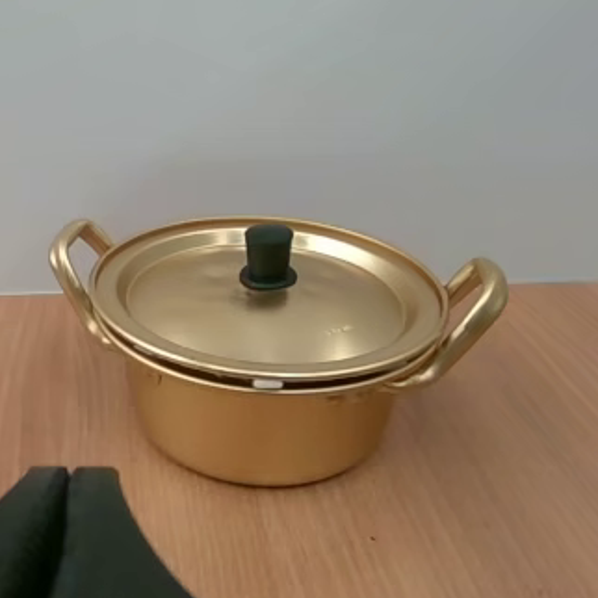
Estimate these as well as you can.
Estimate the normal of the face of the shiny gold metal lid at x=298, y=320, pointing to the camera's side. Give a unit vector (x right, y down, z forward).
[0.07, -0.88, -0.46]
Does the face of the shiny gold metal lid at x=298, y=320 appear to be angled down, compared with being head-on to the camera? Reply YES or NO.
NO
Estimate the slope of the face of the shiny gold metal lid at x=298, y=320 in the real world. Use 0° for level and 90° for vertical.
1 degree
